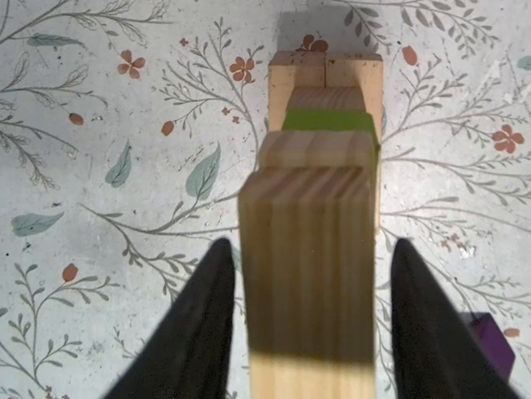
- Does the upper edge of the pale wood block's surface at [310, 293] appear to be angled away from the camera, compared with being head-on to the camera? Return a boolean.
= False
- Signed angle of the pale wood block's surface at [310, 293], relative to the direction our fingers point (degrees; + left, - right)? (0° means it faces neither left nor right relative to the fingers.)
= 5
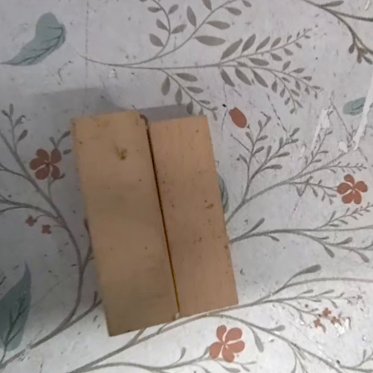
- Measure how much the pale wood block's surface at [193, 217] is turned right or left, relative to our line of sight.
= Right by 6 deg
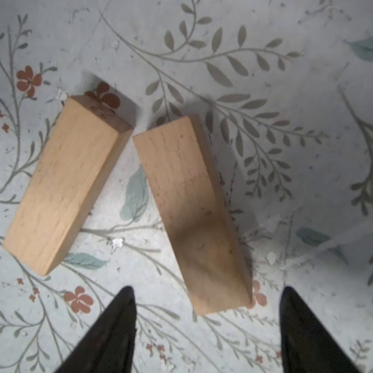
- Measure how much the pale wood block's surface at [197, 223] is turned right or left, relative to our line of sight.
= Left by 13 deg
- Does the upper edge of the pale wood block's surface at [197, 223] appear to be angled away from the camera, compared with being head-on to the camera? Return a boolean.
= False
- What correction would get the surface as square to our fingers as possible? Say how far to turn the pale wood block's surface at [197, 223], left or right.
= Turn it right by 11 deg
